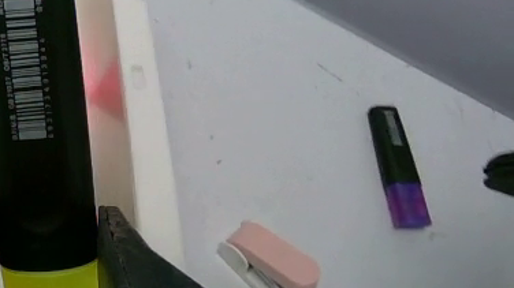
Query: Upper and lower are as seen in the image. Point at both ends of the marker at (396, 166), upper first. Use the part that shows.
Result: (379, 105) and (413, 229)
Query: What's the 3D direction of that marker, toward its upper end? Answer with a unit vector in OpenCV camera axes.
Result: (-0.13, -0.88, 0.45)
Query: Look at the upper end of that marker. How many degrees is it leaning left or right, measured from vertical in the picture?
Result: left by 15°
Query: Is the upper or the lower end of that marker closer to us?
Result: lower
